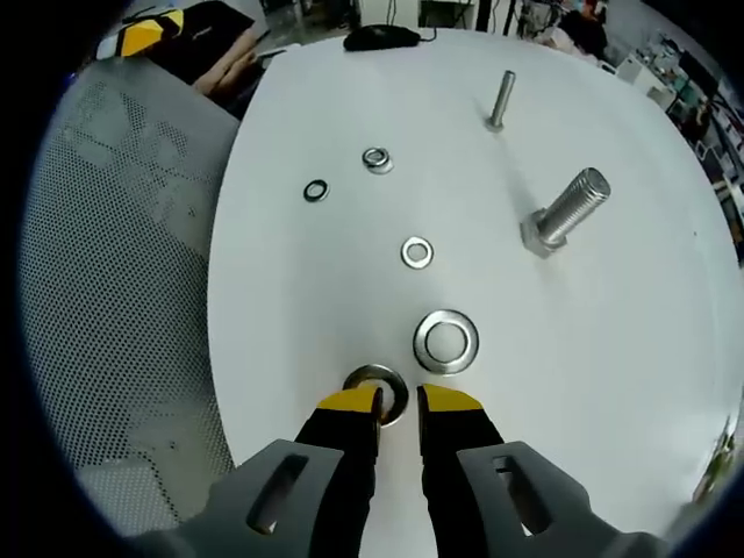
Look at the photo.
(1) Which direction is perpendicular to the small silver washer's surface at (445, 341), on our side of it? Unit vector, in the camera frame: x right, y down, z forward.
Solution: x=-0.12, y=-0.27, z=-0.95
